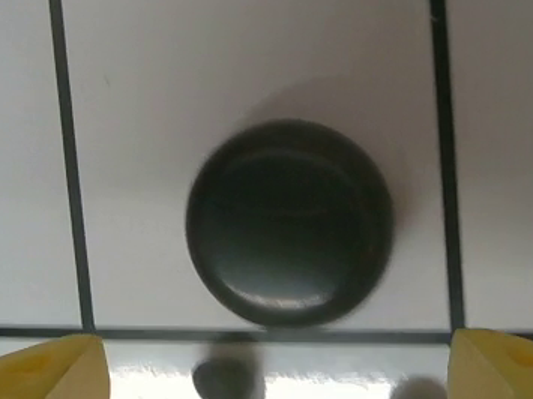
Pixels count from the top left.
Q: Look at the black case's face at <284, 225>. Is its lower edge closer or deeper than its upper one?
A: Deeper
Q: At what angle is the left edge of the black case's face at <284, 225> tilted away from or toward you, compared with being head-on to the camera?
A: 7 deg away
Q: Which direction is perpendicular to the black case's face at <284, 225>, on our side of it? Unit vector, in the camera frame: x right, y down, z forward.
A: (-0.14, 0.11, -0.98)
